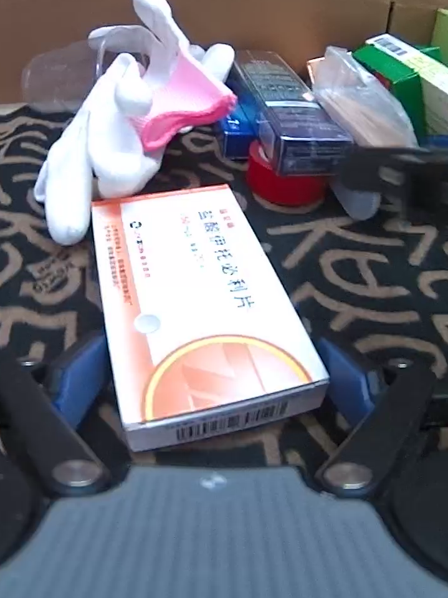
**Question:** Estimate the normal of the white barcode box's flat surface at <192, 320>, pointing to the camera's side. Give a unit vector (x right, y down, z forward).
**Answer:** (0.02, -0.64, -0.77)

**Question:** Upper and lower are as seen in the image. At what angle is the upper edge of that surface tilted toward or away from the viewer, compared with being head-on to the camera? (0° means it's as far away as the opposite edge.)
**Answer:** 37 degrees away

